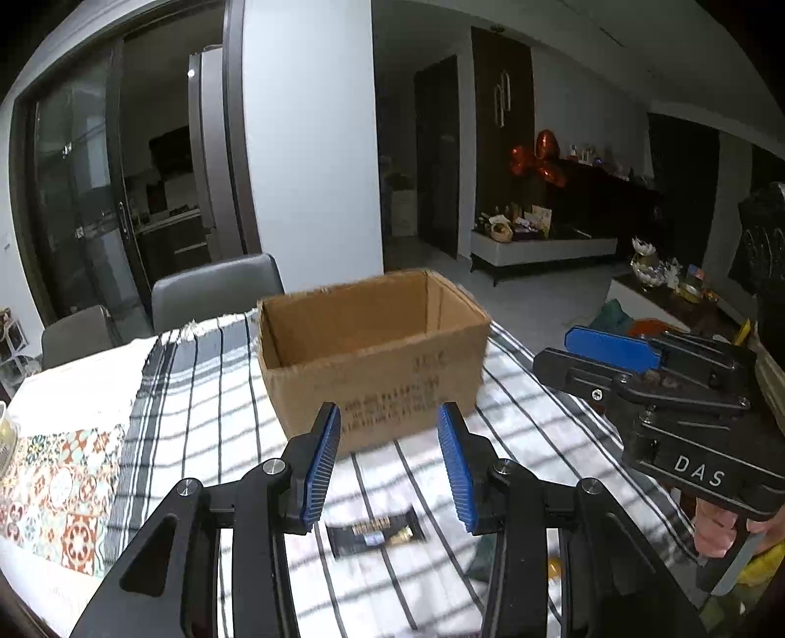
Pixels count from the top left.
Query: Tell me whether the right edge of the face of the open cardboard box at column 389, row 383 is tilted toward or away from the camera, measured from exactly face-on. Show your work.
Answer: Normal (right, down, forward): (0.35, 0.50, -0.79)
Result: Away
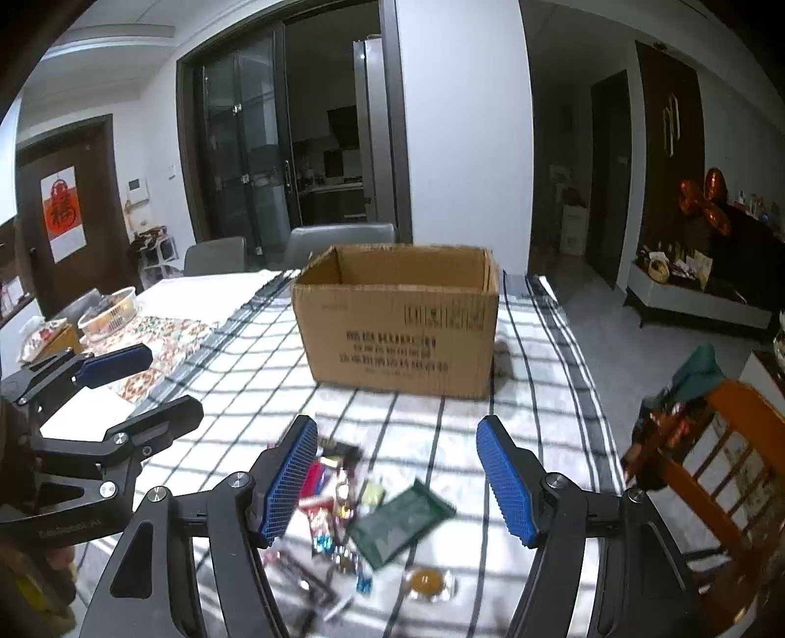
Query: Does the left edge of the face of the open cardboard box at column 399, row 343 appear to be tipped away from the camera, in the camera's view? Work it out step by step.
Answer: Normal (right, down, forward): (-0.23, 0.53, -0.82)
Result: Yes
